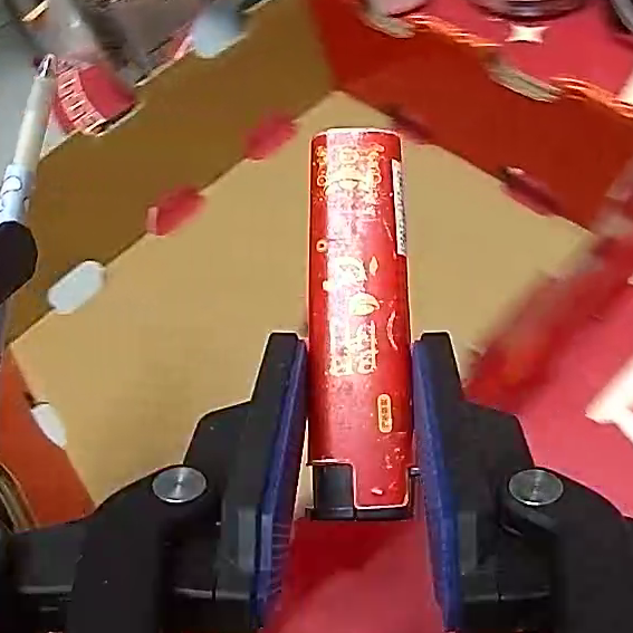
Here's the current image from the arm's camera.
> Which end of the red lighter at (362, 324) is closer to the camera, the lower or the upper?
Lower
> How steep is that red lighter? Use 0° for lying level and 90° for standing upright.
10 deg
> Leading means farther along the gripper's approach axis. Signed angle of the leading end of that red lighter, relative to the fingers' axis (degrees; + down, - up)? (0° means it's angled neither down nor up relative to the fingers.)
-41
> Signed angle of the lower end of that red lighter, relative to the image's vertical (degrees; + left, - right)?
-1
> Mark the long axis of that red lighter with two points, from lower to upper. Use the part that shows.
(365, 520) and (359, 128)
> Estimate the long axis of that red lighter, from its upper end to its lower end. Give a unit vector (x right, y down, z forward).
x=-0.02, y=0.93, z=-0.38
